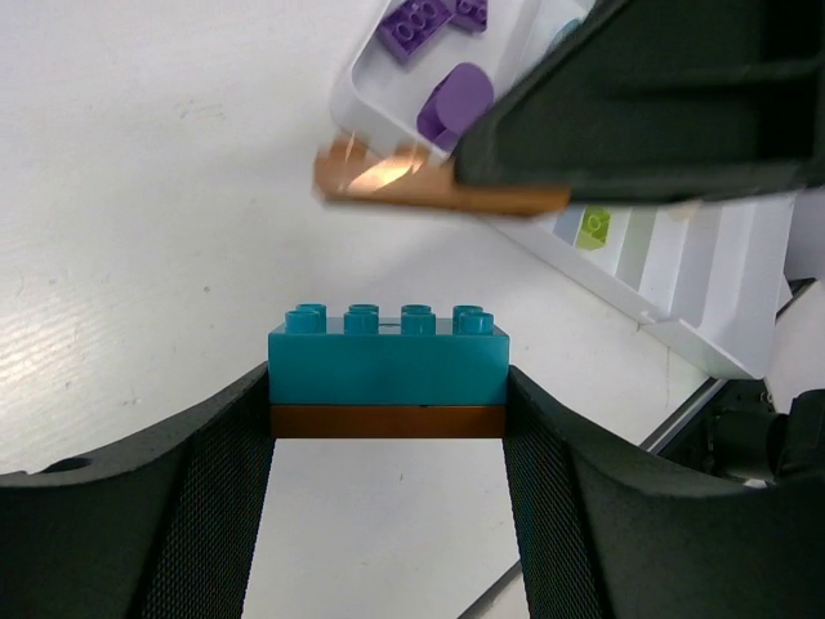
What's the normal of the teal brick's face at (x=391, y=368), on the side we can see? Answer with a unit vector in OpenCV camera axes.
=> x=0.07, y=0.08, z=-0.99
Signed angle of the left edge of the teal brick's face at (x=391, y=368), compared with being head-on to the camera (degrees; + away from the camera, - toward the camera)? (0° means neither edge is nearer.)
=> -2
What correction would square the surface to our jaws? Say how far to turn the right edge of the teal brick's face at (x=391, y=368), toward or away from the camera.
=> turn it 4 degrees toward the camera
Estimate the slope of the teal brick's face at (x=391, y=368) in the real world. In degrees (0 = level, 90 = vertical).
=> 25 degrees
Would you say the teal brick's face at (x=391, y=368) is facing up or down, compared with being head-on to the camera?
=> down
